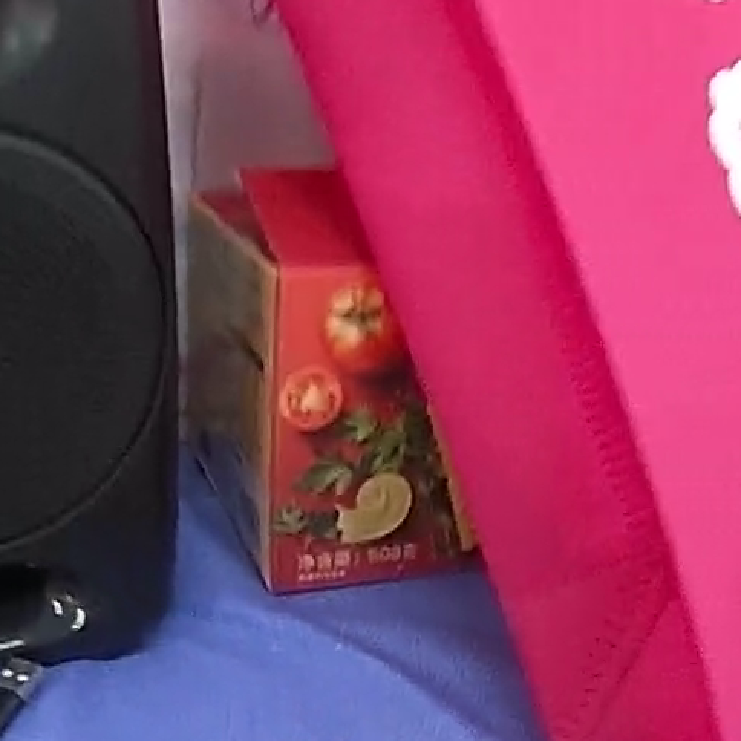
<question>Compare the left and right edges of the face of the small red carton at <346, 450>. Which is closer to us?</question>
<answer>Left.</answer>
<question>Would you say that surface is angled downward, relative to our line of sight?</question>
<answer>Yes.</answer>
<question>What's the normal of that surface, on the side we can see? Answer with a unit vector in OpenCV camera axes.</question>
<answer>(0.31, 0.34, -0.89)</answer>
